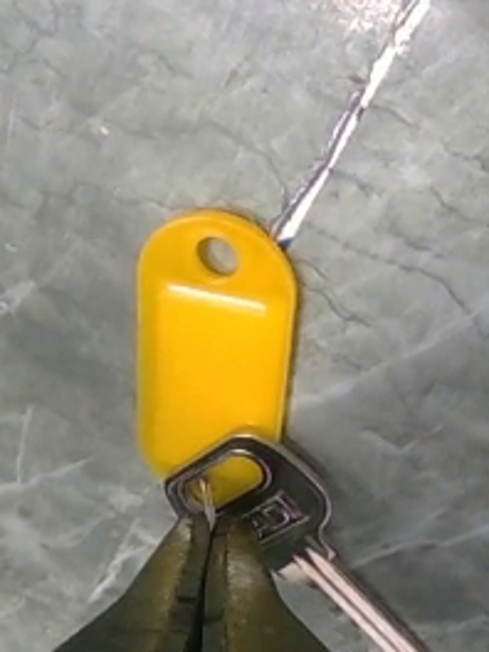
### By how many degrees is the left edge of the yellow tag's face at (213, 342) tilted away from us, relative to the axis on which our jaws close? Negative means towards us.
21

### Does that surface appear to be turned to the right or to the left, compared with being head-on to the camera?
left

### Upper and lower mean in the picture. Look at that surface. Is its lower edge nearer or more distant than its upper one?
more distant

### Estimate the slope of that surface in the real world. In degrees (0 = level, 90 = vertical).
1°

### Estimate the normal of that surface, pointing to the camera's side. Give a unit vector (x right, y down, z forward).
x=-0.37, y=0.45, z=-0.81

